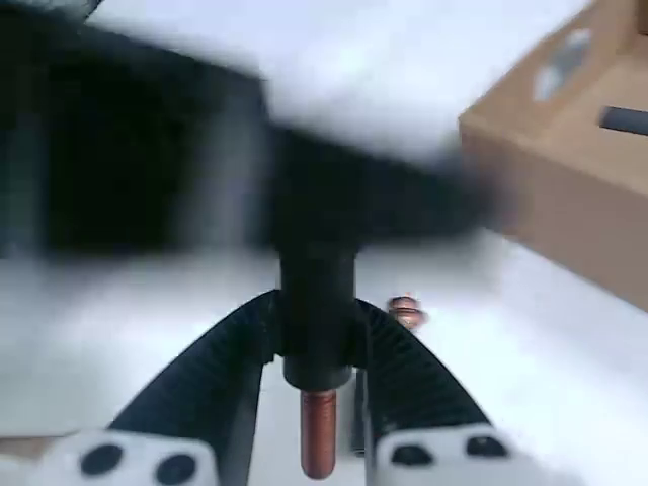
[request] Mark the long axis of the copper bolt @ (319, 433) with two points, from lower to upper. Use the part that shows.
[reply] (321, 479) and (317, 391)
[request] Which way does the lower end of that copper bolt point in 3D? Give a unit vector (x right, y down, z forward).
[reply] x=0.03, y=0.93, z=0.37
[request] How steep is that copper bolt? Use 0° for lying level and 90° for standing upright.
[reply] 57 degrees
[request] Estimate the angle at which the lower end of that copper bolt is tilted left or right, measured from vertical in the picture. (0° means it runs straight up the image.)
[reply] right by 3 degrees
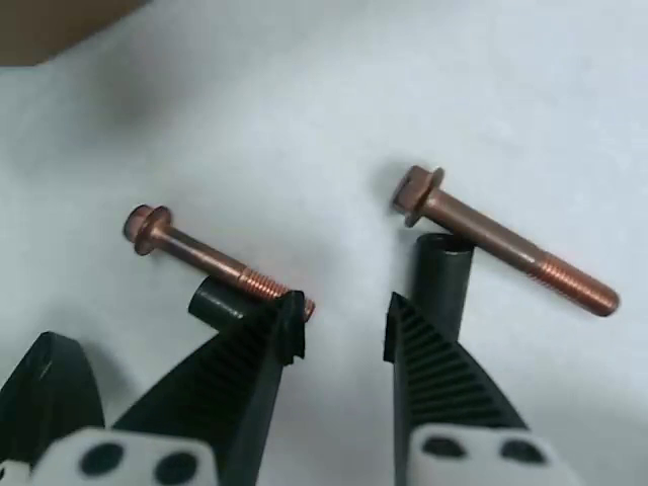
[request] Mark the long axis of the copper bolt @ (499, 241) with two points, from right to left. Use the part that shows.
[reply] (616, 308) and (399, 184)
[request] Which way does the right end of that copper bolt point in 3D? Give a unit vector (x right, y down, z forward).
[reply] x=0.87, y=0.49, z=0.02
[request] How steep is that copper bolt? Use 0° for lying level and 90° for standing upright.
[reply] 5 degrees
